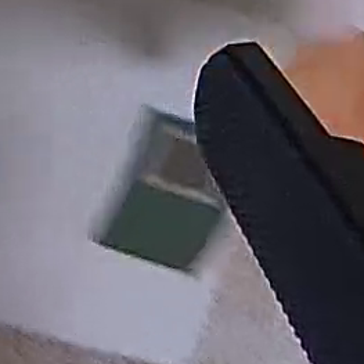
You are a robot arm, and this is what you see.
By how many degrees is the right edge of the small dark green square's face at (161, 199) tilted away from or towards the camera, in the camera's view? 10° away from the camera
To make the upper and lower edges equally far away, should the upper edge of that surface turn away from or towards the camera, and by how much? turn it 4° away from the camera
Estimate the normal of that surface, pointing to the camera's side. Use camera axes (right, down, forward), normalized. (0.19, 0.04, -0.98)
